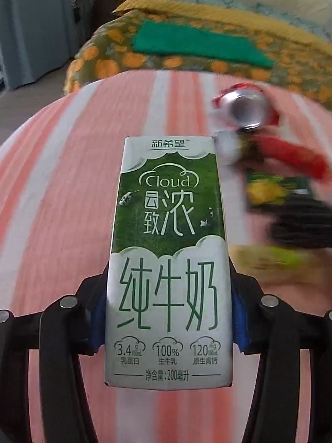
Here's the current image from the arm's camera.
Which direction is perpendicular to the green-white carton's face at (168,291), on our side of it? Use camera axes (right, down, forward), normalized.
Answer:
(-0.03, -0.47, -0.88)
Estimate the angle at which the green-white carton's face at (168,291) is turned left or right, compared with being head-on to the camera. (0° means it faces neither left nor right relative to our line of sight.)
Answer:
1° left
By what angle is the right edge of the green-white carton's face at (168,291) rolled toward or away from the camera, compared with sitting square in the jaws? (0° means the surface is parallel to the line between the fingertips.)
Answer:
2° toward
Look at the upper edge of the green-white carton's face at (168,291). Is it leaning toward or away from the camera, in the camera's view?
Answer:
away
